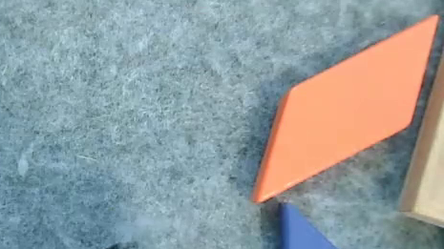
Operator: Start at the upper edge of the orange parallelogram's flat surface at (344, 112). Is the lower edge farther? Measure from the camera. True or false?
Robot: False.
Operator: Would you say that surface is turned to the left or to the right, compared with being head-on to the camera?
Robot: Right.
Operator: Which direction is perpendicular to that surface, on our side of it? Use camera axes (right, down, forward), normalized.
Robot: x=0.16, y=-0.20, z=-0.97
